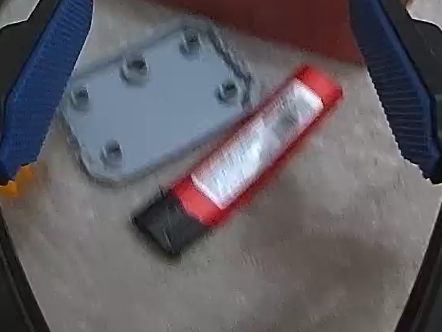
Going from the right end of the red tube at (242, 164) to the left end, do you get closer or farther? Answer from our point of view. Closer
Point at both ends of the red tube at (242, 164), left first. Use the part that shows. (151, 244) and (326, 74)
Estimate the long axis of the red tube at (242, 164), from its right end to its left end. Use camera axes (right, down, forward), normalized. [-0.68, 0.69, -0.25]
